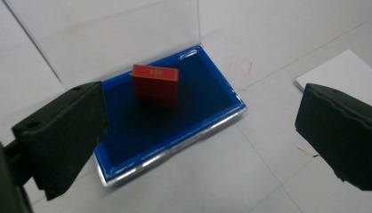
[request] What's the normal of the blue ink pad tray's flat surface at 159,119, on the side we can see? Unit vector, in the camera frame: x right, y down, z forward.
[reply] (0.08, -0.45, -0.89)
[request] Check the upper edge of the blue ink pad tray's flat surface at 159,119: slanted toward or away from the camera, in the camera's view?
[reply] Away from the camera.
